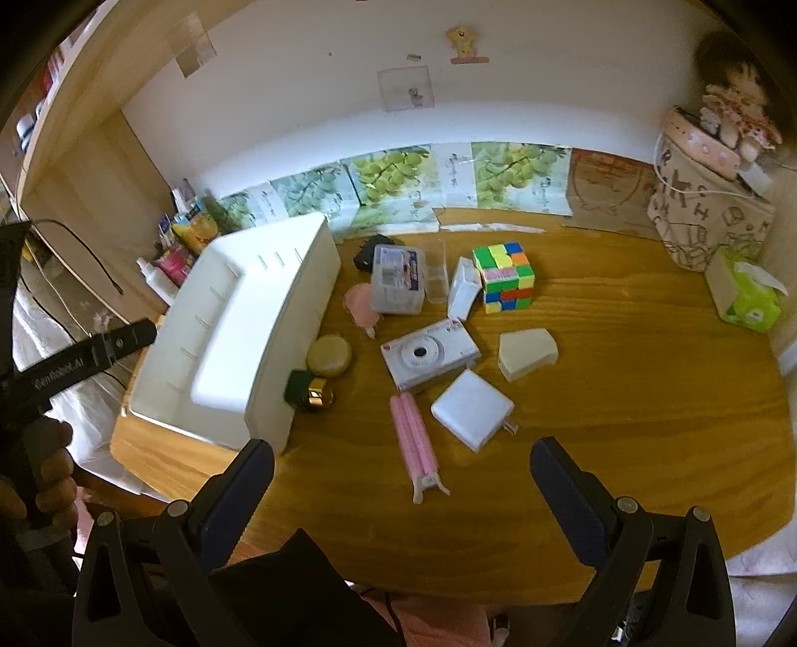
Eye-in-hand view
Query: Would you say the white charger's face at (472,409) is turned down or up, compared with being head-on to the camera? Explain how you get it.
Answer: Normal (right, down, forward): x=-0.21, y=-0.55, z=-0.81
Result: up
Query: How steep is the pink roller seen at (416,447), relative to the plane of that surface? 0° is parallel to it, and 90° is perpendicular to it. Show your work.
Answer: Ends: upper (400,394); lower (431,500)
Axis, lower to upper (right, down, forward): x=-0.24, y=-0.75, z=0.61
Other normal: x=-0.21, y=-0.55, z=-0.81
Result: 1 degree
